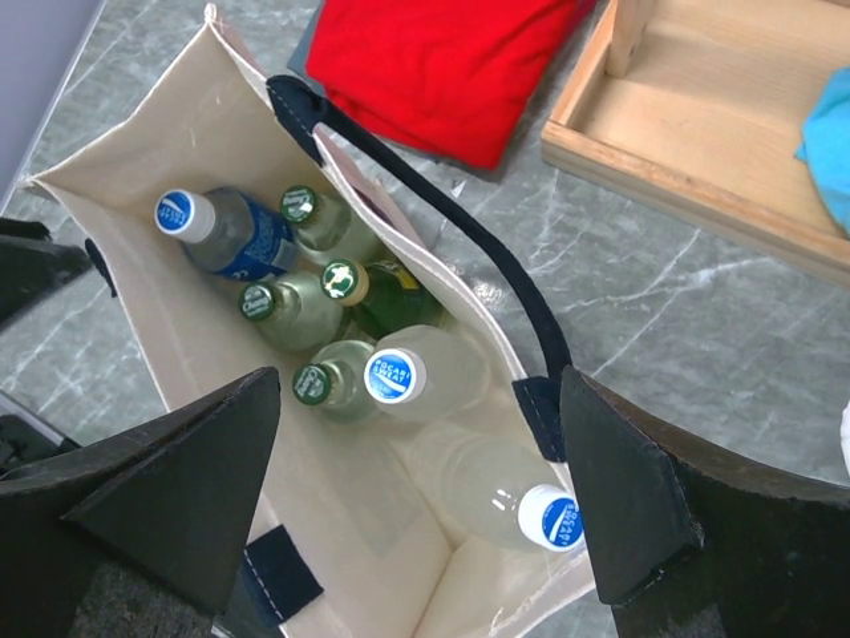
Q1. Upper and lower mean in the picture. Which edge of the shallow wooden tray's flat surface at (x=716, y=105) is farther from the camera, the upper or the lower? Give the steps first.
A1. Normal (right, down, forward): [-0.23, -0.09, -0.97]
Result: Upper.

